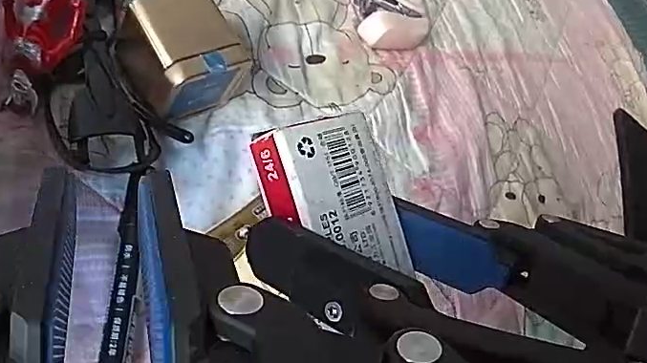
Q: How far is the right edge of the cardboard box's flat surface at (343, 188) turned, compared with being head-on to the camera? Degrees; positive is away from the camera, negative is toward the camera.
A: 43
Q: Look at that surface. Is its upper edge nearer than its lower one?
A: no
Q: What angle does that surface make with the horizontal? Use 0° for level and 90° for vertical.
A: 11°
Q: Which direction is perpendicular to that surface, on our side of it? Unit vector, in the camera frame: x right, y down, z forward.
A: [0.63, -0.26, -0.73]
